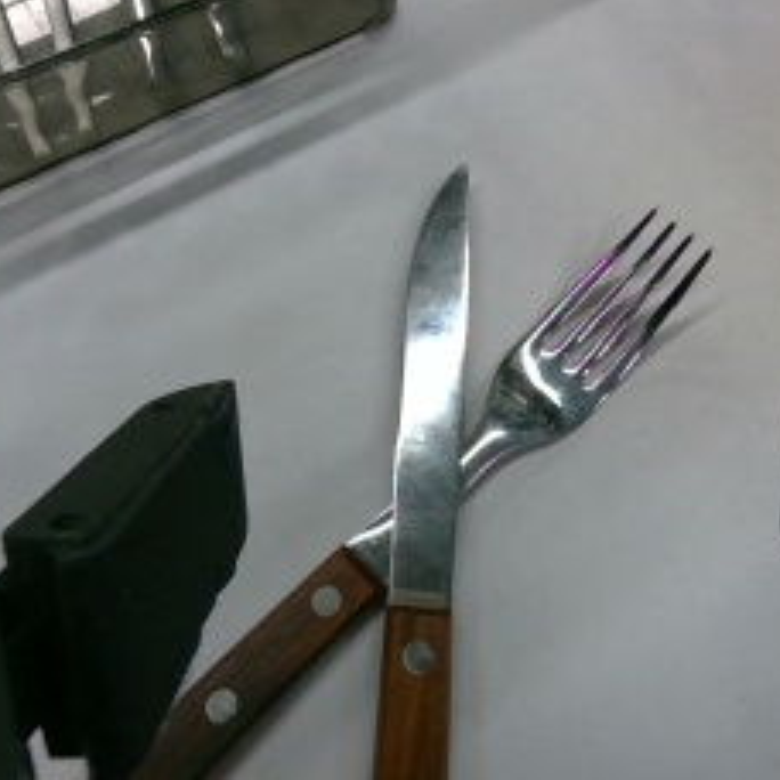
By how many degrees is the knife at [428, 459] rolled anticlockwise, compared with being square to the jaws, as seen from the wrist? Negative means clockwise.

-3

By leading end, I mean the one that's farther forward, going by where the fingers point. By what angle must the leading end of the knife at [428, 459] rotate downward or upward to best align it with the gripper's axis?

Turn it down by 47°.

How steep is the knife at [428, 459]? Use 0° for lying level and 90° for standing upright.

4°.

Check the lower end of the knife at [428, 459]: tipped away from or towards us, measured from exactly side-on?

Towards.

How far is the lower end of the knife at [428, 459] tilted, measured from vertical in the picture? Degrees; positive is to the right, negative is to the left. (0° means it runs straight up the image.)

-4

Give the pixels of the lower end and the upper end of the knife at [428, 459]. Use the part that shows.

[408, 779] and [446, 168]

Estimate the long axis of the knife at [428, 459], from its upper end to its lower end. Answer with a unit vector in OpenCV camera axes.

x=-0.08, y=0.91, z=-0.40

